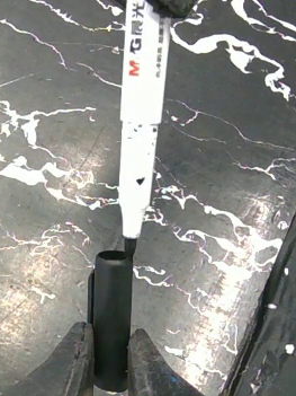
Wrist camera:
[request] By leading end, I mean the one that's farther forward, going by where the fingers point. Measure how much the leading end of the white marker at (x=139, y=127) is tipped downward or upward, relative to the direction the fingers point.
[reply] upward by 68 degrees
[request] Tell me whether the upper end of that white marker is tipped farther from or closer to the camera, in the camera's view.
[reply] closer to the camera
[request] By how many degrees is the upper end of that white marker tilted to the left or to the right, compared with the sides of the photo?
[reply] to the right by 3 degrees
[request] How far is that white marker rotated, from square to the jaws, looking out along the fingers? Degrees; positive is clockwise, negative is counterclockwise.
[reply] 2
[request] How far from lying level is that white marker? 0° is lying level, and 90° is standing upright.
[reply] 37 degrees
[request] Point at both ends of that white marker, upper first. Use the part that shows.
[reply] (x=147, y=0) and (x=133, y=238)
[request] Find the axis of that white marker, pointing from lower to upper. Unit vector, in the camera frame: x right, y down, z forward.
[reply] [0.06, -0.94, -0.32]
